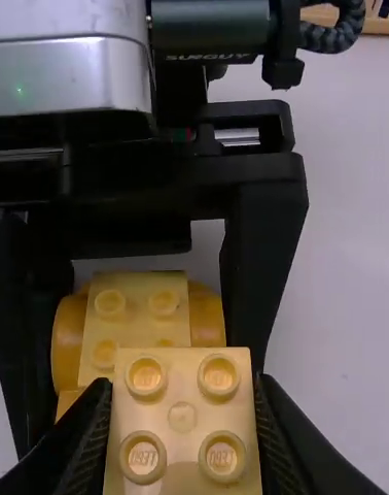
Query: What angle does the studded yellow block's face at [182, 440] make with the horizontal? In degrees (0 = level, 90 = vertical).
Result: 10°
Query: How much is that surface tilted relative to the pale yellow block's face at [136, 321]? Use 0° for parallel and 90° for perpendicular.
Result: 6°
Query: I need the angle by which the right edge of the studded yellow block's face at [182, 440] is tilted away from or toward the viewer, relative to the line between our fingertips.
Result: 1° toward
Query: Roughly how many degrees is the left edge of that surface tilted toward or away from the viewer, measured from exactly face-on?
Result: 2° away
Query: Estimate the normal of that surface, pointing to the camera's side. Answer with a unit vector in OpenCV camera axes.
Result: [0.00, -0.52, -0.85]
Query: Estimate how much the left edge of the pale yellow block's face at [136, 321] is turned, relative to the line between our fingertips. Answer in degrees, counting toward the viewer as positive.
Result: 3
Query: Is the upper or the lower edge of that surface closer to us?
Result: lower
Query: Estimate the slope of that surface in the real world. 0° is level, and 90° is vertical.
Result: 5°
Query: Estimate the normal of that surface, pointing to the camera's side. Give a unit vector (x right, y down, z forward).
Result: [0.06, -0.58, -0.81]
